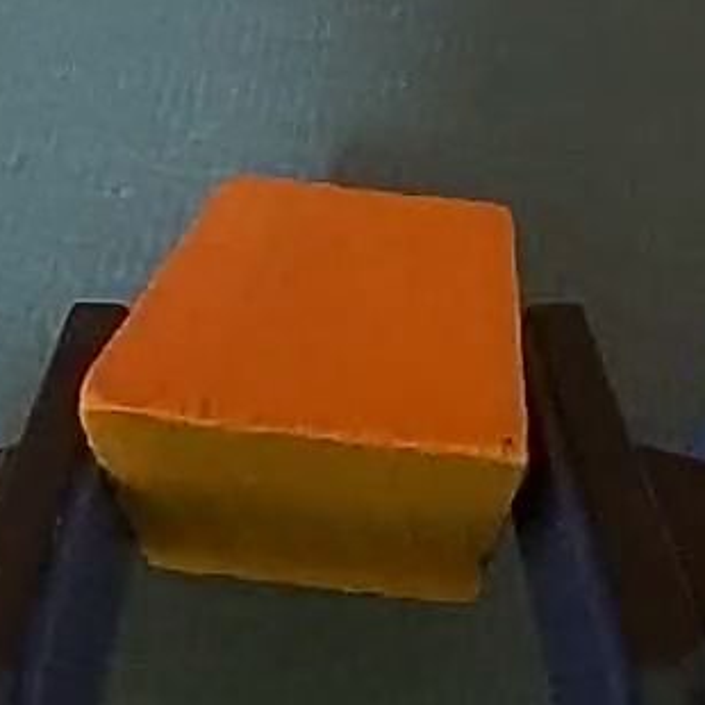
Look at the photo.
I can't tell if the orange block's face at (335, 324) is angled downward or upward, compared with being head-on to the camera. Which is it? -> up
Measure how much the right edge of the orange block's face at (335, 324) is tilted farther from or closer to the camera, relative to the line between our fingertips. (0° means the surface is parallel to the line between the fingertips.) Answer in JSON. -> {"direction": "farther", "degrees": 5}
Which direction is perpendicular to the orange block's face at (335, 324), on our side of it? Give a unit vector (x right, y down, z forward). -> (0.11, -0.89, -0.44)
